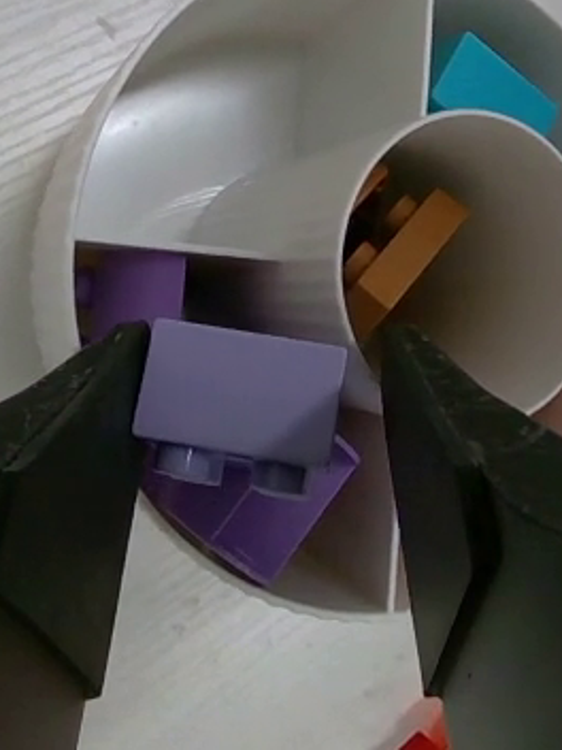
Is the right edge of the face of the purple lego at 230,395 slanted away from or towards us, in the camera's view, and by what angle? 4° towards us.
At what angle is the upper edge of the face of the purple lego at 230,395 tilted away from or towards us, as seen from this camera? 3° towards us.
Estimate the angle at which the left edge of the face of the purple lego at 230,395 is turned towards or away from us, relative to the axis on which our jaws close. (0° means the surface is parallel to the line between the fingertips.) 1° towards us.
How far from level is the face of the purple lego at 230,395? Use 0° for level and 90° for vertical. 23°.
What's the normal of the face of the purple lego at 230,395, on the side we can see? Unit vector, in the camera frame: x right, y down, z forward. (-0.01, 0.03, -1.00)
